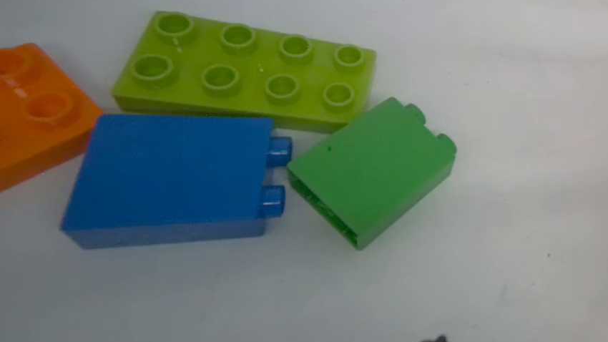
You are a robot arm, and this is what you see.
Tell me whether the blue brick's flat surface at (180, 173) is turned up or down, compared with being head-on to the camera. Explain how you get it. Normal (right, down, forward): [-0.06, -0.38, -0.92]
Result: up
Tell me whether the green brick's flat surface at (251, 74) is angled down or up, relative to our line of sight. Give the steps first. Normal (right, down, forward): [-0.07, -0.43, -0.90]
Result: up
